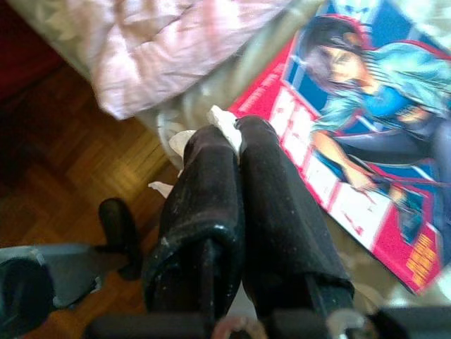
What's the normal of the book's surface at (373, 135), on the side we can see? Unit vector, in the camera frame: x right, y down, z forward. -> [-0.05, 0.11, -0.99]
